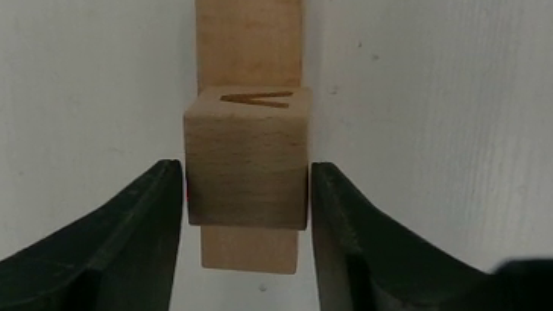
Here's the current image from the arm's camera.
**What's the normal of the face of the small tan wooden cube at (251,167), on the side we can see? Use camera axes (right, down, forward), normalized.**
x=-0.07, y=0.26, z=-0.96

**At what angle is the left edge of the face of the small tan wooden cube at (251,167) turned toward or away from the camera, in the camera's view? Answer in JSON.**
{"direction": "away", "degrees": 7}

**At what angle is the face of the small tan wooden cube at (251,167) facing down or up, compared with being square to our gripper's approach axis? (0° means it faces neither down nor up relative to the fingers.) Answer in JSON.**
{"direction": "up", "degrees": 37}

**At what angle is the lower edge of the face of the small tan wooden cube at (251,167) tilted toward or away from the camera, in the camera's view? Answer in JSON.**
{"direction": "away", "degrees": 16}

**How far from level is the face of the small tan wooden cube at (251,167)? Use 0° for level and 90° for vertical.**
5 degrees.

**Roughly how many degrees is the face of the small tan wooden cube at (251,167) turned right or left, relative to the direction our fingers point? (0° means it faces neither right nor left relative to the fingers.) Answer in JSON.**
{"direction": "left", "degrees": 6}

